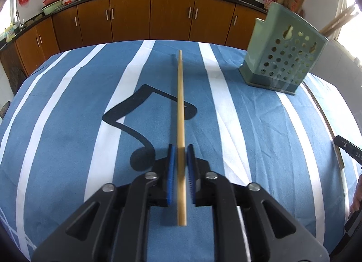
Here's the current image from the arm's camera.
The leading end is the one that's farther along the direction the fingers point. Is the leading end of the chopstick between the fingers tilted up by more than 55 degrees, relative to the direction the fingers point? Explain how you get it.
Ends: upper (180,50); lower (181,225)
Axis, lower to upper (right, down, forward): [-0.01, -0.85, 0.53]
Fingers: [-0.01, -0.37, 0.93]
Result: nope
